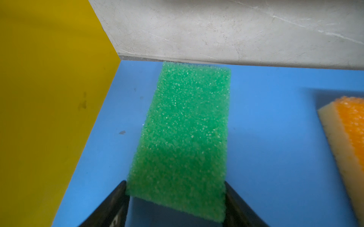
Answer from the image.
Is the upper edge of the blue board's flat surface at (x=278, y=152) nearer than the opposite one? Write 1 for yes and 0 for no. 0
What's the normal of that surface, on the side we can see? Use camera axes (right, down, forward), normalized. (-0.04, -0.44, -0.90)
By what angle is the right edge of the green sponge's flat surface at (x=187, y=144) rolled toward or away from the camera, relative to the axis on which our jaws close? 4 degrees toward
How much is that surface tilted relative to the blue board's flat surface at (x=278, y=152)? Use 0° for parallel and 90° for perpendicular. 2 degrees
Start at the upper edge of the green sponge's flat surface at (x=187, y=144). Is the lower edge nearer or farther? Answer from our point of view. nearer
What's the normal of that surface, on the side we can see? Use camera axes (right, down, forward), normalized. (-0.01, -0.45, -0.89)
